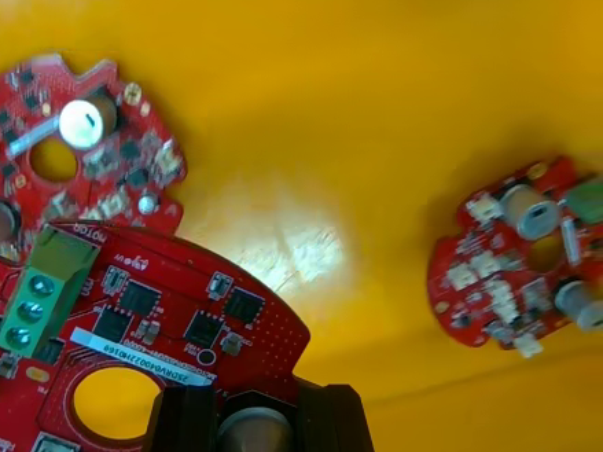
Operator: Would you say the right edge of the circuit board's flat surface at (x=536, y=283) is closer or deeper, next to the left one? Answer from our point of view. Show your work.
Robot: Normal (right, down, forward): x=0.23, y=0.50, z=-0.84
Result: Deeper
